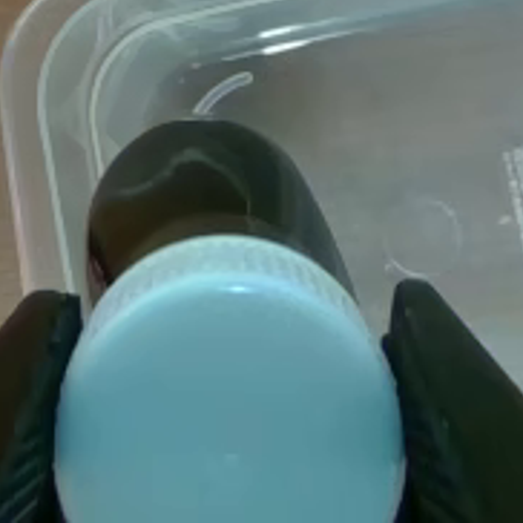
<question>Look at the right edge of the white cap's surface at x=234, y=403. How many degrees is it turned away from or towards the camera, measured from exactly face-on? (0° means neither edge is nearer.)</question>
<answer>1° away</answer>
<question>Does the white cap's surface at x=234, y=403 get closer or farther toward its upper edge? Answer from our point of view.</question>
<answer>closer</answer>
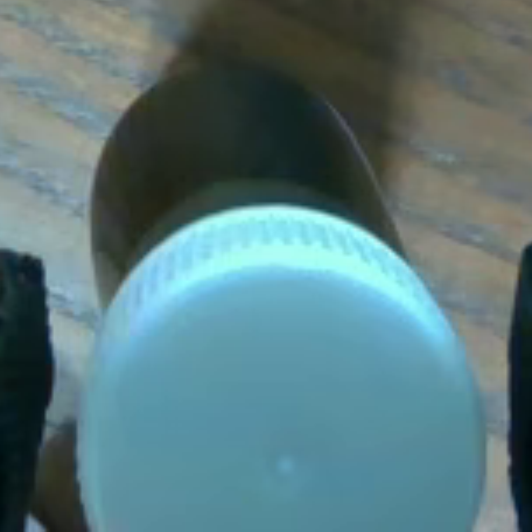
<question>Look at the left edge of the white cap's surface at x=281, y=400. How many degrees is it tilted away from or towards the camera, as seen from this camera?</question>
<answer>2° towards</answer>
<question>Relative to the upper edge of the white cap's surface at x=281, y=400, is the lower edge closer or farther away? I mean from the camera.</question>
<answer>farther away</answer>
